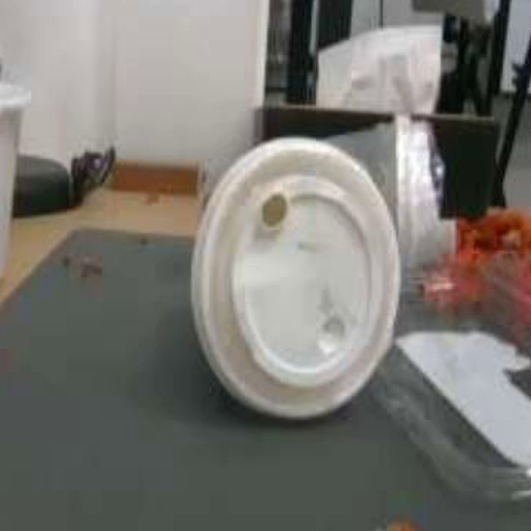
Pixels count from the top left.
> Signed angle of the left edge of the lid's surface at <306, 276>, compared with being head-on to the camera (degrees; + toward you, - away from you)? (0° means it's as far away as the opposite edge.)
18
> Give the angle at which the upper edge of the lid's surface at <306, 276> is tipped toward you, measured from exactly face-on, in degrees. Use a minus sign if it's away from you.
3
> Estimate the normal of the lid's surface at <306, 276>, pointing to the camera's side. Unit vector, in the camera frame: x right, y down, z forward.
(0.25, 0.03, -0.97)
